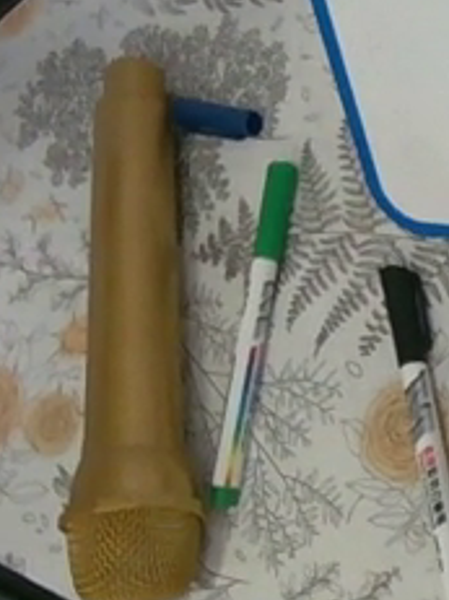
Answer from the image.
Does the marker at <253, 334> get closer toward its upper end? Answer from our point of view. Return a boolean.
False

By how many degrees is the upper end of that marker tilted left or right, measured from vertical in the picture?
11 degrees right

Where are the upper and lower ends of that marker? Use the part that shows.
<286, 162> and <221, 508>

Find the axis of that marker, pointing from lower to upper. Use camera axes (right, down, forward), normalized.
[0.18, -0.96, 0.21]

